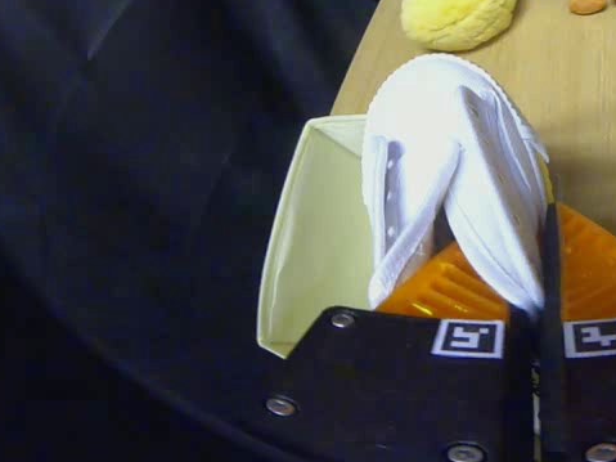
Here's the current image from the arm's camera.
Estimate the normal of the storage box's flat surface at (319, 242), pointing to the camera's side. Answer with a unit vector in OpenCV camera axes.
[0.60, 0.08, -0.80]
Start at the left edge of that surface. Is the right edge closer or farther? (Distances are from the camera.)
Farther
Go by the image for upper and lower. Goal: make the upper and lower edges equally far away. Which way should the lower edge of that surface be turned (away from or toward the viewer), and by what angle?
Turn it 7 degrees toward the viewer
